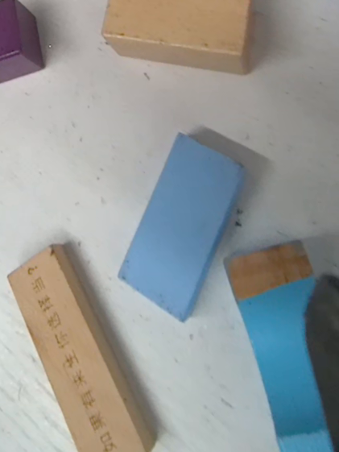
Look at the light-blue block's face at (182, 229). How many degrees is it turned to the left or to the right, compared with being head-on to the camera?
9 deg left
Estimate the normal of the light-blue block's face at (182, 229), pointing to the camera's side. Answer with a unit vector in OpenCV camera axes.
x=-0.17, y=-0.02, z=-0.98
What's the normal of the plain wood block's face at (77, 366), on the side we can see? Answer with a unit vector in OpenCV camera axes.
x=-0.15, y=-0.02, z=-0.99
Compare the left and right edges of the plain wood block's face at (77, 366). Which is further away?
left
